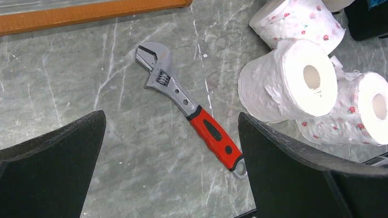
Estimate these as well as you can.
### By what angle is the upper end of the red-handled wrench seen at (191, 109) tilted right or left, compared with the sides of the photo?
left by 40°

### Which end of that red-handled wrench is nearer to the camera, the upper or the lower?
upper

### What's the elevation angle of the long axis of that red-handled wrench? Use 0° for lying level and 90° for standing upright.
1°

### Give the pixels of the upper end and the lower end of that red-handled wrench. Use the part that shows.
(138, 46) and (247, 176)

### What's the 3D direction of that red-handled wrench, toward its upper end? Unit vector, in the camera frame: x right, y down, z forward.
x=-0.63, y=-0.75, z=-0.21

